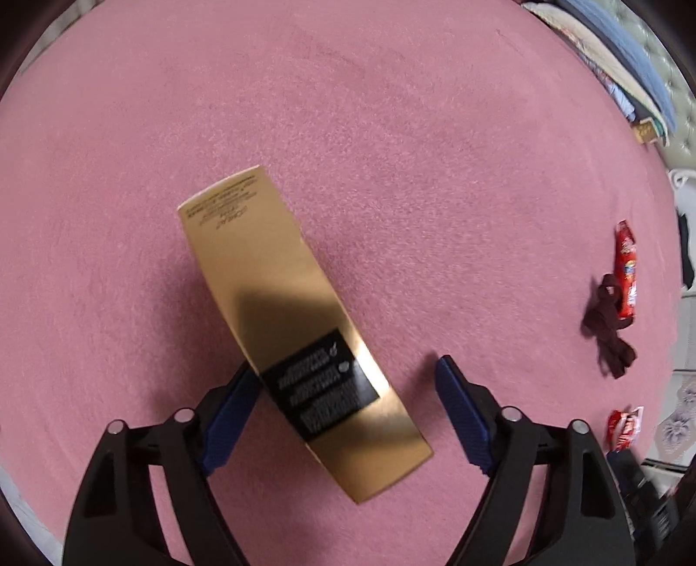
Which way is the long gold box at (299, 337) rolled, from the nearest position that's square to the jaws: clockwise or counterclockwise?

counterclockwise

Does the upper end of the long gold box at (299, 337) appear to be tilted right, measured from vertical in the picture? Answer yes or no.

no

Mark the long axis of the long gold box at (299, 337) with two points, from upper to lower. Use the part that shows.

(218, 182) and (397, 482)

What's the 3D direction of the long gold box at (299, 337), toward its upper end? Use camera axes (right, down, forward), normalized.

(-0.51, -0.86, 0.06)

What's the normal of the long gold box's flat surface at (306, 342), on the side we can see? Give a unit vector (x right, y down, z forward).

(0.19, -0.18, -0.96)

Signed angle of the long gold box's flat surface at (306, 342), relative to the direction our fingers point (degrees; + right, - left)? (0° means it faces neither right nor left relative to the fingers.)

12

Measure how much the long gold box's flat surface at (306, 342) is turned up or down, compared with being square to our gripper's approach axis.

up by 24°

